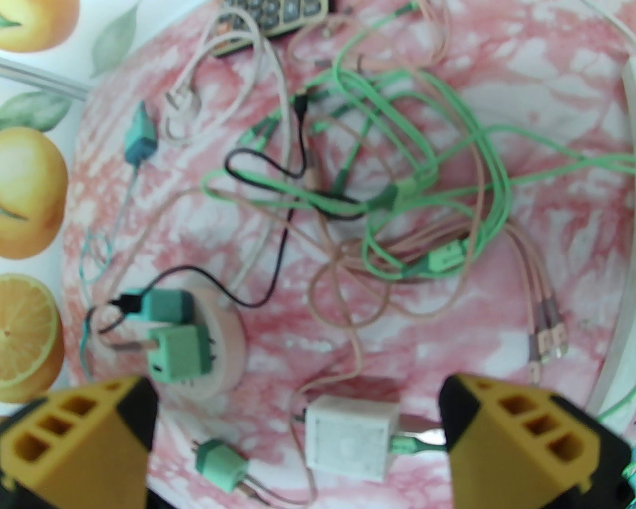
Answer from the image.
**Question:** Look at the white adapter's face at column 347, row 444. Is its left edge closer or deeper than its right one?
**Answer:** Deeper.

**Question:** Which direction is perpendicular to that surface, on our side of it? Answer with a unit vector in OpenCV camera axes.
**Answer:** (-0.46, -0.06, -0.88)

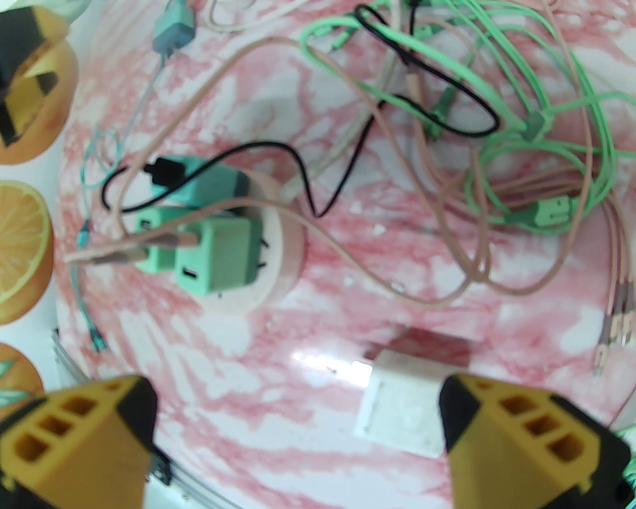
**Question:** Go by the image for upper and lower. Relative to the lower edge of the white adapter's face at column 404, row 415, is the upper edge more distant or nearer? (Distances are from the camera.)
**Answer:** Nearer.

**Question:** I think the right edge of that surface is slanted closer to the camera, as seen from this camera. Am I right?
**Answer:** Yep.

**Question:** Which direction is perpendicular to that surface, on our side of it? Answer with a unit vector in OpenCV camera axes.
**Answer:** (-0.44, 0.07, -0.89)

